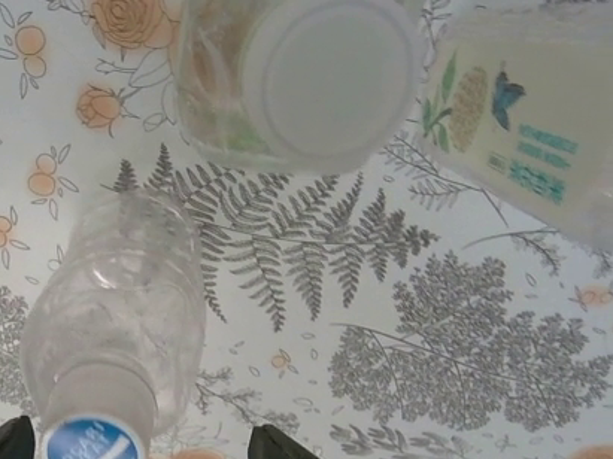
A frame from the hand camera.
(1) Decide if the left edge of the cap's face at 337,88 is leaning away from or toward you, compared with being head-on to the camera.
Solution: Toward.
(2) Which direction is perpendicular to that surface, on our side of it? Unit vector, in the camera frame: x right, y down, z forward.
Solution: (0.21, 0.31, -0.93)
